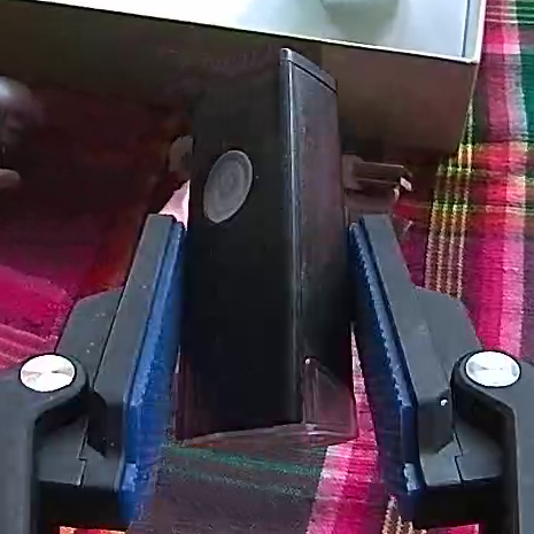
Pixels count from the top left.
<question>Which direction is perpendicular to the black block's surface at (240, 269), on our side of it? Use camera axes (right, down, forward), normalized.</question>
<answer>(-0.61, -0.26, -0.75)</answer>
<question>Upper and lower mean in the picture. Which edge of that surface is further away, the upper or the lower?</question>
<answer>The upper edge.</answer>
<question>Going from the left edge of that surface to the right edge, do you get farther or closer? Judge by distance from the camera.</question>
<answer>Closer.</answer>
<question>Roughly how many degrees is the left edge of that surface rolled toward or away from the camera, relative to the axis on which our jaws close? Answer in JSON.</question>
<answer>{"direction": "away", "degrees": 38}</answer>
